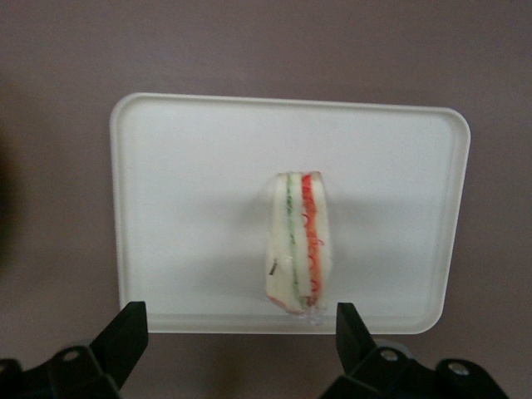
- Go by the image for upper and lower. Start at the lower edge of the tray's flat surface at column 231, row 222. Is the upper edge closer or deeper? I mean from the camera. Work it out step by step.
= Normal (right, down, forward): x=0.04, y=0.18, z=-0.98
Result: closer
